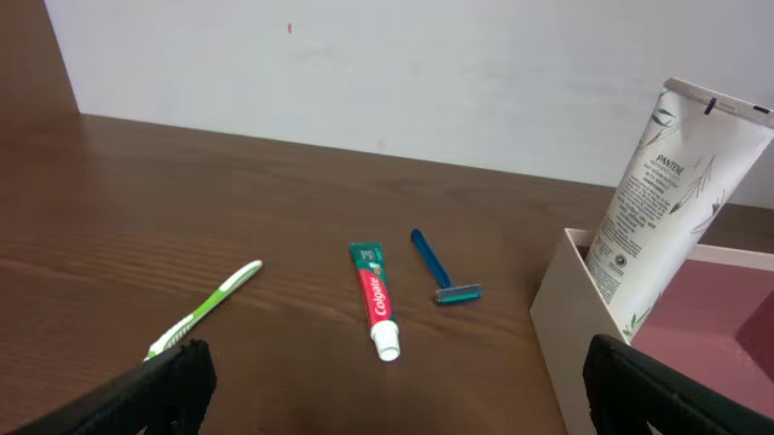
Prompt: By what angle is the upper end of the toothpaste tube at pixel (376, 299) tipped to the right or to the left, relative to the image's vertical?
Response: left by 12°

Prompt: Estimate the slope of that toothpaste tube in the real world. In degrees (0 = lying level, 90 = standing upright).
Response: 0°

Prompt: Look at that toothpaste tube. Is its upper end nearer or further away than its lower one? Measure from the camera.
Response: further away

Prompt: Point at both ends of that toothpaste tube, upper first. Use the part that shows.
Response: (363, 240) and (390, 360)

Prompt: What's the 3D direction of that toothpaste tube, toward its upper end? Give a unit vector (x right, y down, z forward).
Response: [-0.18, -0.53, 0.83]

